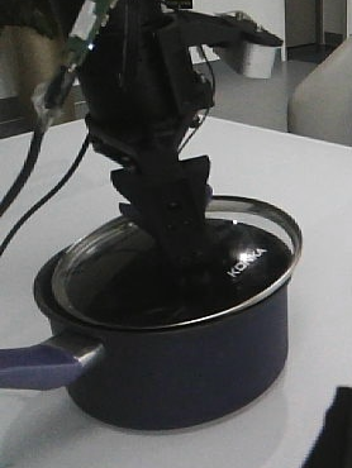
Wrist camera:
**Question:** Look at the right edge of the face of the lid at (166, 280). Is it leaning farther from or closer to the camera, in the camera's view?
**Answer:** Closer

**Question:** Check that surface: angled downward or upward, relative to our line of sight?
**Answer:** Up

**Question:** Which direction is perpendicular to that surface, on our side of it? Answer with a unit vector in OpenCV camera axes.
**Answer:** [-0.13, -0.90, -0.42]

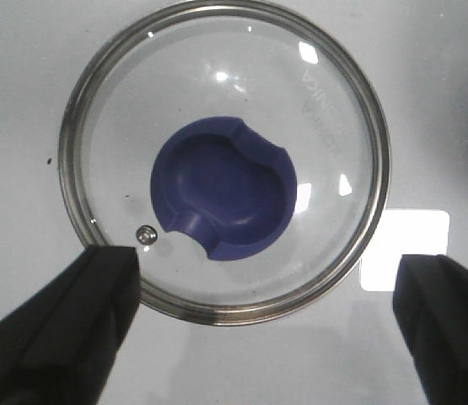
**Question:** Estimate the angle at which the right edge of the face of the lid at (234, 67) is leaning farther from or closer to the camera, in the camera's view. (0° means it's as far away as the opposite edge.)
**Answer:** Closer by 2°

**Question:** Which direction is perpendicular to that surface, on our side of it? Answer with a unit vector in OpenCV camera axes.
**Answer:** [-0.03, 0.21, -0.98]

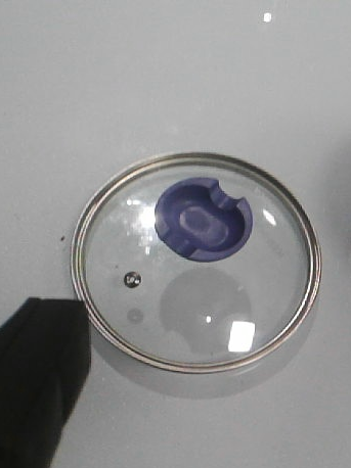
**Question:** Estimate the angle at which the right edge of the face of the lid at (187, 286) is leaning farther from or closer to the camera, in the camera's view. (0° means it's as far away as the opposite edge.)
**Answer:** Farther by 1°

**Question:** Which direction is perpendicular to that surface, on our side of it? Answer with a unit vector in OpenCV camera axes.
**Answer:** [0.00, -0.47, -0.88]

